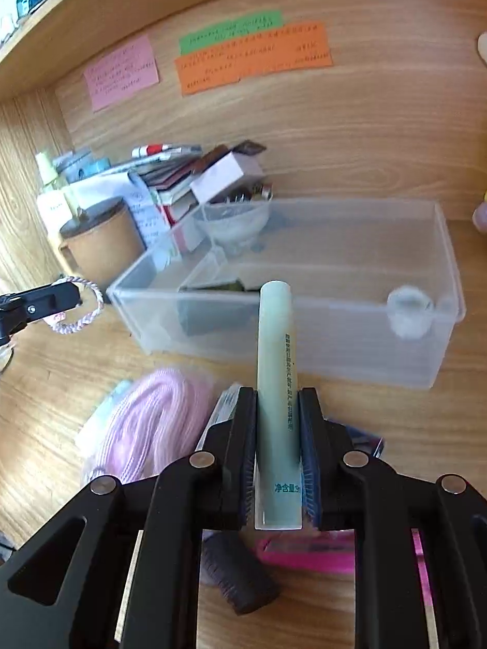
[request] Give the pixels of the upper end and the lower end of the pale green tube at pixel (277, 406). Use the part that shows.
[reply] (276, 281) and (279, 529)
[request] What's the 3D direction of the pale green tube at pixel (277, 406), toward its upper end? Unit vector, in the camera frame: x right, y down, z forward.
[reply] (0.05, -0.80, 0.60)
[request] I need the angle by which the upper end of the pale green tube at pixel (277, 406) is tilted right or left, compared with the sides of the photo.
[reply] 1 deg left
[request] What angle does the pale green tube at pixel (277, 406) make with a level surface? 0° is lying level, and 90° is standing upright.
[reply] 10 deg
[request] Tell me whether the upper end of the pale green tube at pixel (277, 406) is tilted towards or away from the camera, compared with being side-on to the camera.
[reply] away
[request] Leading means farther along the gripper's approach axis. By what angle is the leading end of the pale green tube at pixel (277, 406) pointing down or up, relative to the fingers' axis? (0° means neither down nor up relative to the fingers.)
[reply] 37 deg up
